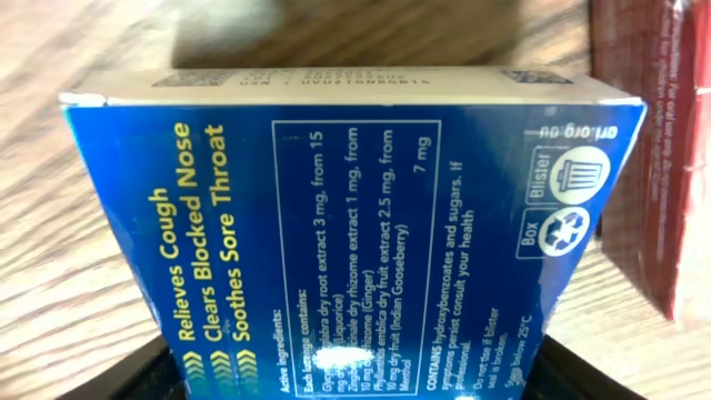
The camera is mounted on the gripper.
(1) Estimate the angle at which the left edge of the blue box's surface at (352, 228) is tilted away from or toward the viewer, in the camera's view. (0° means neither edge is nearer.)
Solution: 0 degrees.
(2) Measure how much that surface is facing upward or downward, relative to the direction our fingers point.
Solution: 0 degrees.
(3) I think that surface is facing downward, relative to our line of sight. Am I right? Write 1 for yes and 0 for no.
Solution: 1
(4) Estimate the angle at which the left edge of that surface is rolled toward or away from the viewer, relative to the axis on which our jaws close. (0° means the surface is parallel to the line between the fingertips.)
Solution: 1 degree toward.
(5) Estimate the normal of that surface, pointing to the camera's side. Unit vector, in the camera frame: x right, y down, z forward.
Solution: (0.01, 0.42, -0.91)
